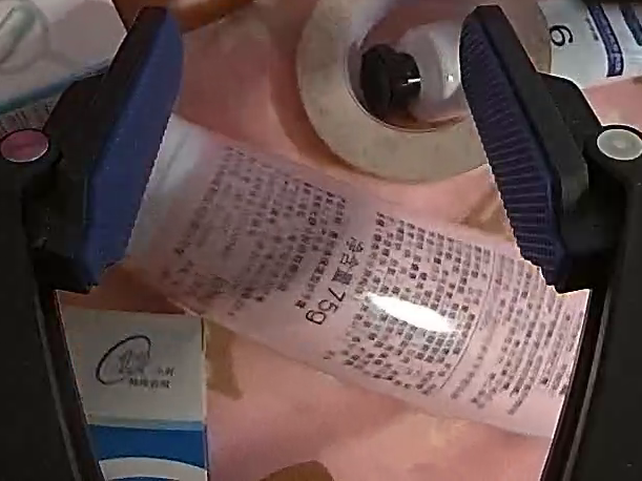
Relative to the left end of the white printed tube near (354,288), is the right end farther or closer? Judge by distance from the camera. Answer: Farther.
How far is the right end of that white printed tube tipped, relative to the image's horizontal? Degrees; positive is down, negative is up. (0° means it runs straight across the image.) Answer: 24
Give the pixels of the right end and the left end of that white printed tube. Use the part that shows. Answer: (584,370) and (138,172)
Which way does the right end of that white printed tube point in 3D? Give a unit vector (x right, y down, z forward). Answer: (0.86, 0.46, 0.24)
